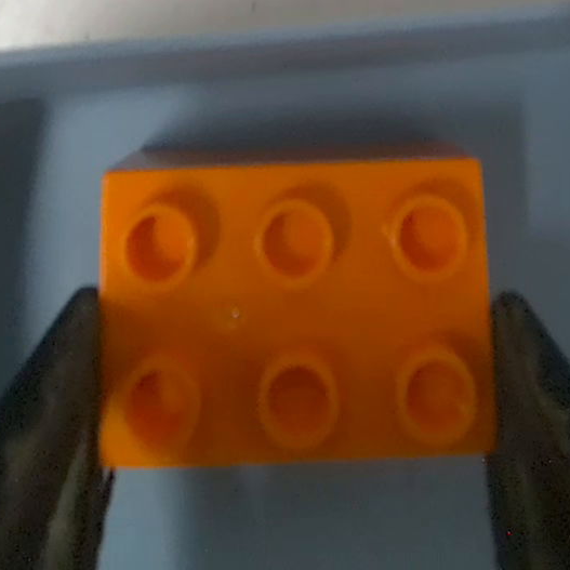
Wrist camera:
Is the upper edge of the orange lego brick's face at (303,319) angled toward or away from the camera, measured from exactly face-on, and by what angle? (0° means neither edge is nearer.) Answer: 19 degrees toward
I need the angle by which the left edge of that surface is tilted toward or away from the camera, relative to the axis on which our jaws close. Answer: 0 degrees
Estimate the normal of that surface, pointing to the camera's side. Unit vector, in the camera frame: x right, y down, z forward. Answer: [-0.01, 0.30, -0.95]
